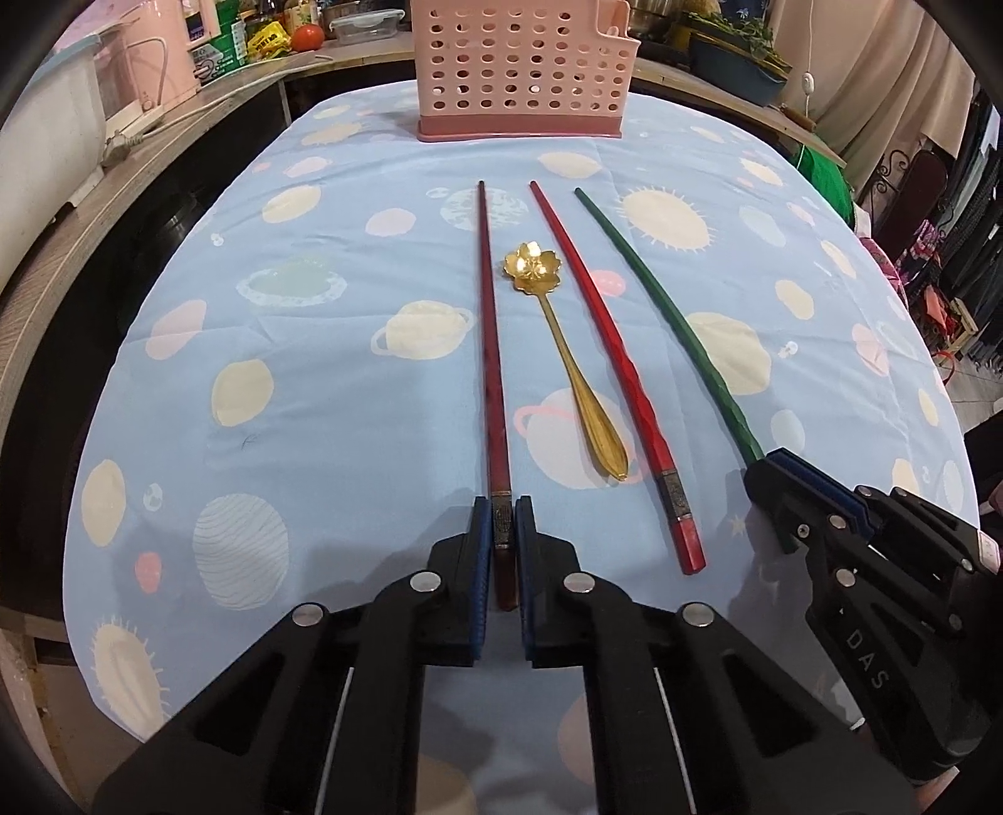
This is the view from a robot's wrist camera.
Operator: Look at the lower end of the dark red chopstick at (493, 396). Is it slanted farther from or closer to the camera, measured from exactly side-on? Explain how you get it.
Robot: Ends: lower (508, 610); upper (480, 181)
Axis, upper to lower (right, down, forward): x=0.07, y=0.88, z=-0.48
Result: closer to the camera
